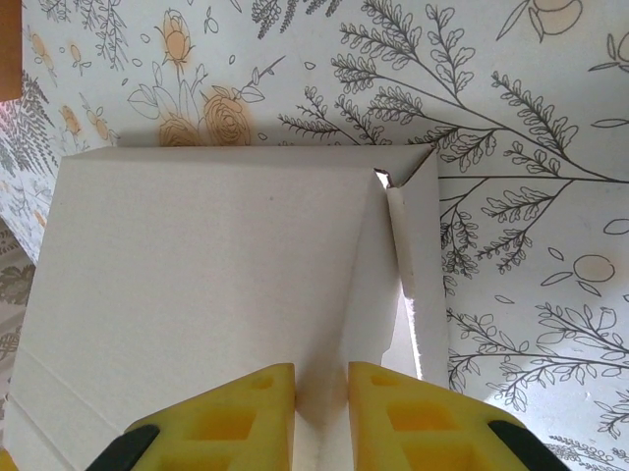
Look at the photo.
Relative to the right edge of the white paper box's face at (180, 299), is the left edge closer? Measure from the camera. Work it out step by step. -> Normal (right, down, forward): [-0.59, -0.13, -0.80]
Result: no
